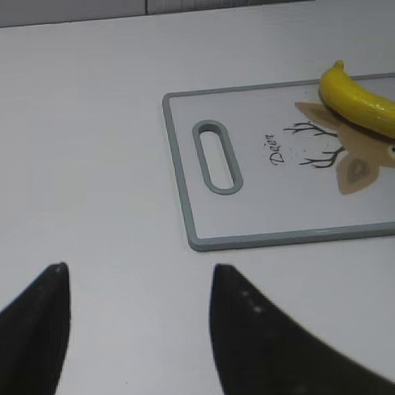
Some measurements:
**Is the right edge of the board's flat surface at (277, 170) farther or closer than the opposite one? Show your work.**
Normal (right, down, forward): (0.07, -0.61, -0.79)
Result: farther

